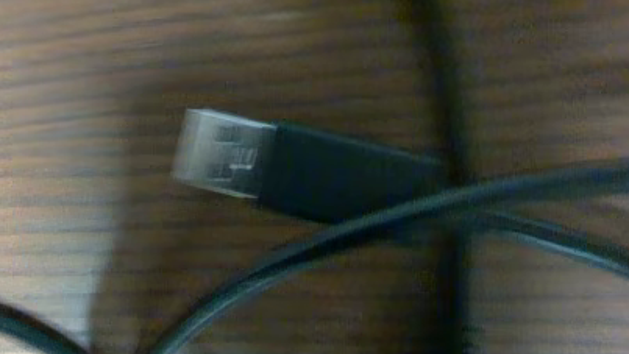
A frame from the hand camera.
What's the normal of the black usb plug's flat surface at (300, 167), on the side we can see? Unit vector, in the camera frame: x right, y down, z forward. (-0.04, 0.05, -1.00)
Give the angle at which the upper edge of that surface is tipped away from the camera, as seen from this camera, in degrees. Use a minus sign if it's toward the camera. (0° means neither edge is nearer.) -2
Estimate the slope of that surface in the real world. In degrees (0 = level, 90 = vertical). 3°
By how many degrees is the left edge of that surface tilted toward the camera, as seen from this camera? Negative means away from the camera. -4
